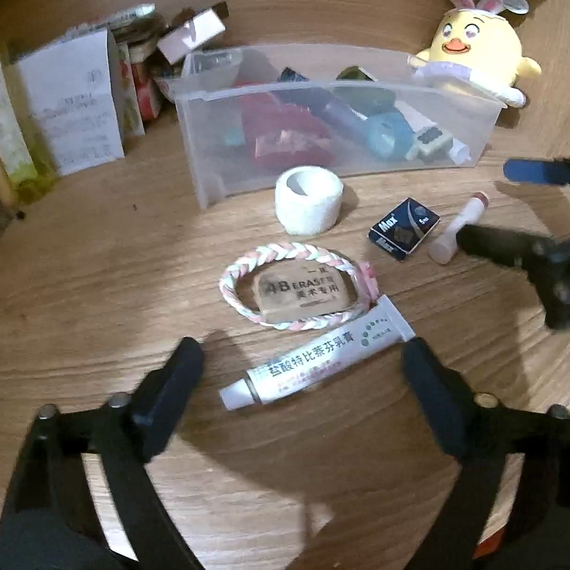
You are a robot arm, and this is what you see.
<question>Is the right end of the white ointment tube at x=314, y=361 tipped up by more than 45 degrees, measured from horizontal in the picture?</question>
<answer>no</answer>
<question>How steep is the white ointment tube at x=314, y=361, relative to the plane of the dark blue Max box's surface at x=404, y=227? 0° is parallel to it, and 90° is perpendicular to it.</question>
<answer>0 degrees</answer>
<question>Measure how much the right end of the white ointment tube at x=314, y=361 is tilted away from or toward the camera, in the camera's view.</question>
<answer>14 degrees away</answer>
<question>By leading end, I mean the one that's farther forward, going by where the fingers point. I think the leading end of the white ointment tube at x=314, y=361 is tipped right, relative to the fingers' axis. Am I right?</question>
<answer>yes</answer>
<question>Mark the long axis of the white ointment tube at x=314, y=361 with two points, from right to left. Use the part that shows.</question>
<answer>x=402, y=312 and x=223, y=404</answer>
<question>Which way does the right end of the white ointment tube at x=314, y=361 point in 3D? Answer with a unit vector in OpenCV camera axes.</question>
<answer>[0.89, -0.38, 0.23]</answer>
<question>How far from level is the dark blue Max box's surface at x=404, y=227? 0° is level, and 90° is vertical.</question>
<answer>3 degrees</answer>
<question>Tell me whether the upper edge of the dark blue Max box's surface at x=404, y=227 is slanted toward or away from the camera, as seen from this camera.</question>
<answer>away</answer>
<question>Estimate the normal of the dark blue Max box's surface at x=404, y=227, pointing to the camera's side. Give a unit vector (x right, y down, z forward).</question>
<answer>[0.00, -0.53, -0.85]</answer>
